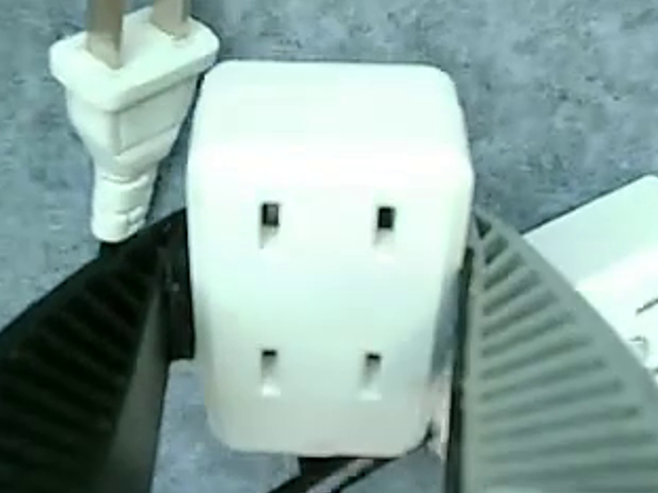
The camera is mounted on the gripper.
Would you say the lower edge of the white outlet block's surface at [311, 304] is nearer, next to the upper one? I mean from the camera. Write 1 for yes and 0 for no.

0

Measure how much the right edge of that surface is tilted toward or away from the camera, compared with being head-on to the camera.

Toward the camera by 3°.

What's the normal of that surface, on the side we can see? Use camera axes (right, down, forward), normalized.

[-0.03, 0.60, -0.80]

